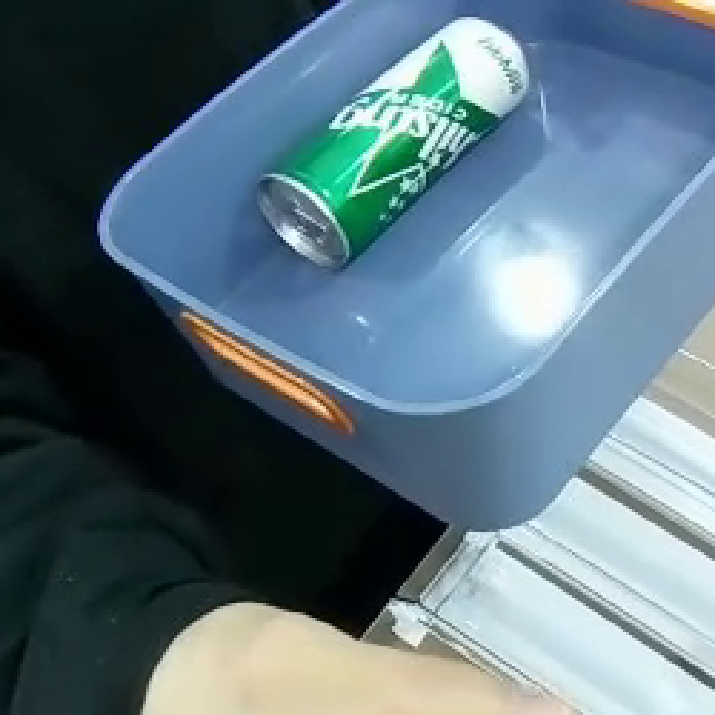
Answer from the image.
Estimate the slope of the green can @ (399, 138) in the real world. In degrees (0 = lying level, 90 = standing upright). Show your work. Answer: Ends: left (284, 239); right (518, 43)
Axis, right to left (right, down, forward): (-0.66, 0.68, -0.32)
Up: (-0.24, -0.55, -0.80)
Result: 2°
